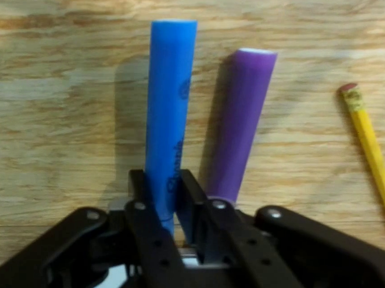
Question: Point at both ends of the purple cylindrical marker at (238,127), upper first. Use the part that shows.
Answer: (257,49) and (221,199)

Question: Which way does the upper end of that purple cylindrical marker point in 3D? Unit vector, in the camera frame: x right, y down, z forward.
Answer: x=0.15, y=-0.92, z=-0.36

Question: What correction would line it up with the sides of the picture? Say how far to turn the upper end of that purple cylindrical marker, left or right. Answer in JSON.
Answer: {"turn": "left", "degrees": 13}

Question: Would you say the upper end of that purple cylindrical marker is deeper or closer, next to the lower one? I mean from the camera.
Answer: Closer

